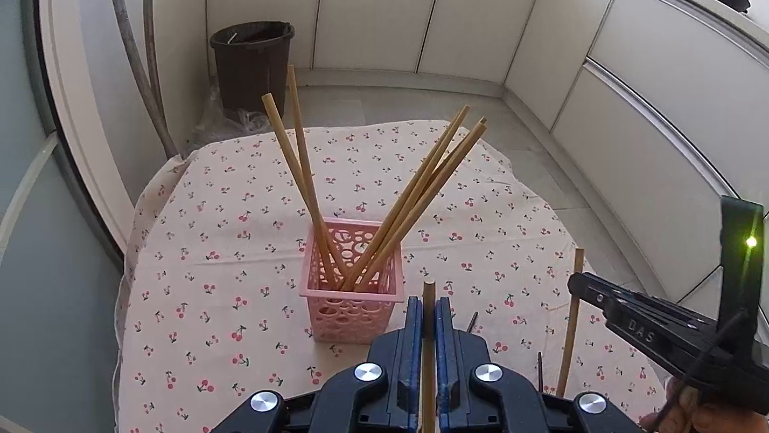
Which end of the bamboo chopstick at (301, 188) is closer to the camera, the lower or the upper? Upper.
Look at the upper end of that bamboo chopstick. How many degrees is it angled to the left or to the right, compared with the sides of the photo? 21° left.
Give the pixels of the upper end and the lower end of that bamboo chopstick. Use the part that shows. (269, 93) and (341, 282)
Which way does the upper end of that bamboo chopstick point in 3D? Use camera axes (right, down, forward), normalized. x=-0.30, y=-0.89, z=-0.35
